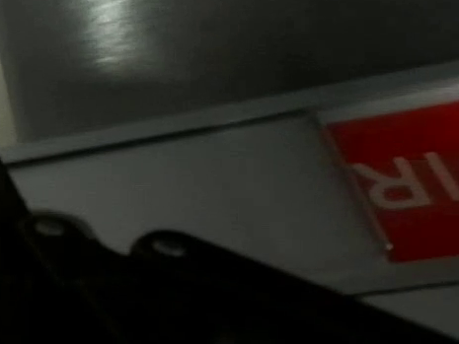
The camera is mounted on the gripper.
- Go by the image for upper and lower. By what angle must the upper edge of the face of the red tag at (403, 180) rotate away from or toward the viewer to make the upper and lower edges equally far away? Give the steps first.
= Normal (right, down, forward): x=0.10, y=-0.53, z=-0.84
Result: turn it 33° toward the viewer
